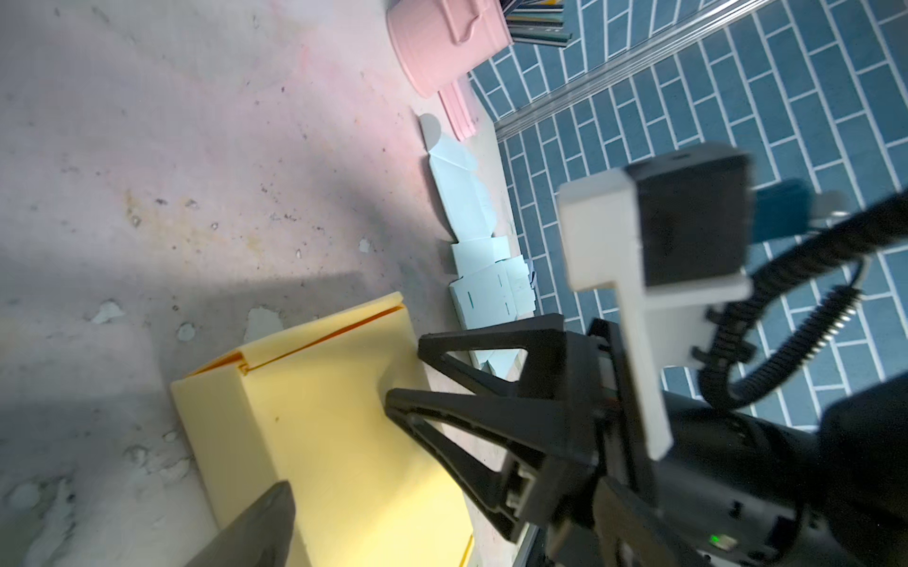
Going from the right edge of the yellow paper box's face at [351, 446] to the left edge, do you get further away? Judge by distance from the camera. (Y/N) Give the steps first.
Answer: Normal (right, down, forward): [0.87, -0.28, -0.40]
Result: N
